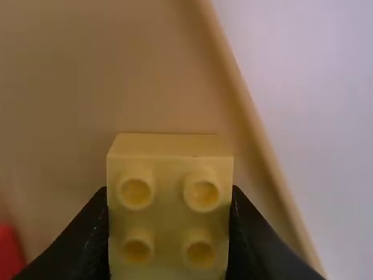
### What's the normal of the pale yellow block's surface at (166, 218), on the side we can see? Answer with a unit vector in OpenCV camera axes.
(0.04, 0.18, -0.98)

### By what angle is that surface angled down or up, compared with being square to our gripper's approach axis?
Up by 25°

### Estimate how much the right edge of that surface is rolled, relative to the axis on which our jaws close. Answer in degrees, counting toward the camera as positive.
2

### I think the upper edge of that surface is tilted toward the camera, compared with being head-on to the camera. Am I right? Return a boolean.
True

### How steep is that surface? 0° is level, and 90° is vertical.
8°

